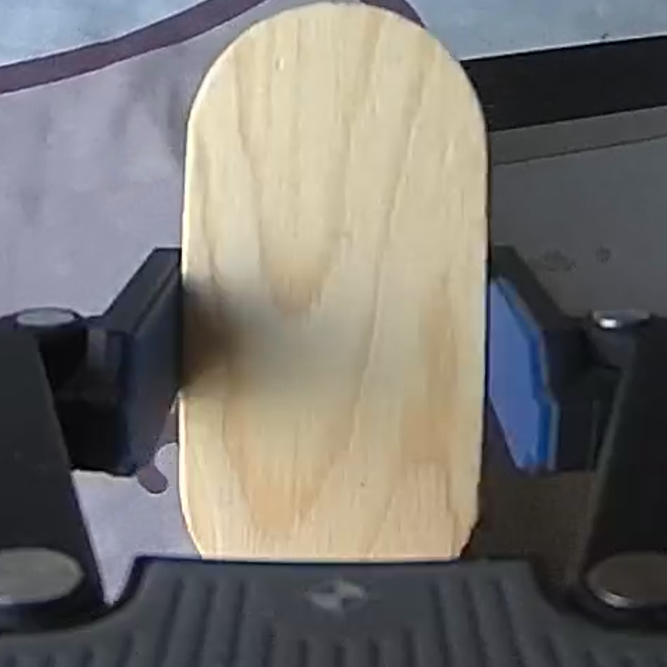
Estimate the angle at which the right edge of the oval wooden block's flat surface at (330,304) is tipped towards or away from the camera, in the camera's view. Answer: 2° towards the camera
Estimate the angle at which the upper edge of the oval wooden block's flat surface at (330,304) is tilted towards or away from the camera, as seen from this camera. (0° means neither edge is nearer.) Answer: 5° towards the camera
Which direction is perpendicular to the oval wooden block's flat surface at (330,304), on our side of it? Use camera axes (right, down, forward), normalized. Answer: [-0.03, 0.12, -0.99]
